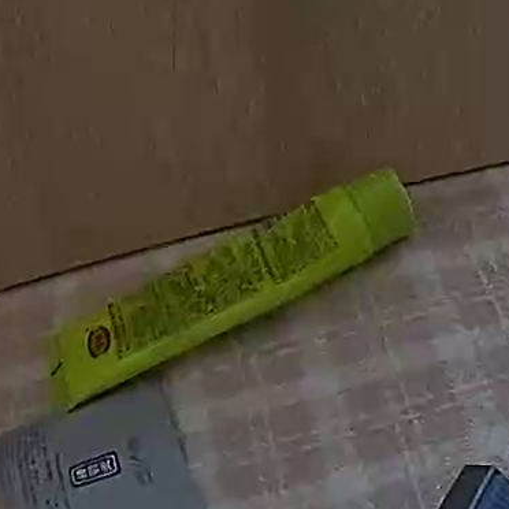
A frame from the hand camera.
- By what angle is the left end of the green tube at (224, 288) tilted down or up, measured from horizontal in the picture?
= down by 27 deg
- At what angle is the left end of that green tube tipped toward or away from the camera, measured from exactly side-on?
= away by 4 deg
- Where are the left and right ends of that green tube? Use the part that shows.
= (45, 386) and (411, 197)
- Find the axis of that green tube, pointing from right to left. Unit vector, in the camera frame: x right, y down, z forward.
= [-0.91, 0.42, 0.02]
